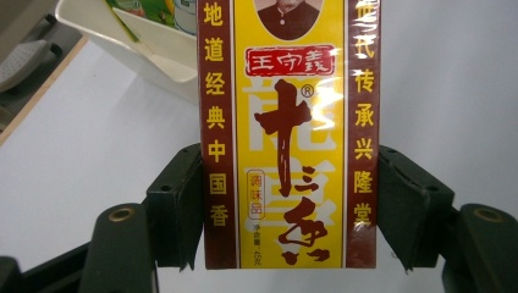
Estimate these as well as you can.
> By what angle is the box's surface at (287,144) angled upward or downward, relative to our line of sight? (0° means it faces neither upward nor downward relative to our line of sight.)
7° down
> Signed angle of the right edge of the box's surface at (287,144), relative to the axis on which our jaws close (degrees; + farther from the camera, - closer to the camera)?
-1
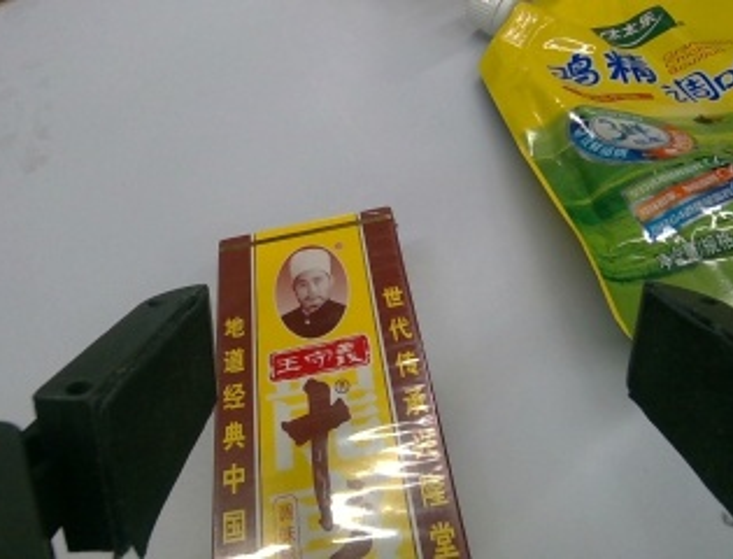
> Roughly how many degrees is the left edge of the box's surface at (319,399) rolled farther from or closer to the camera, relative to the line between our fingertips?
6° farther
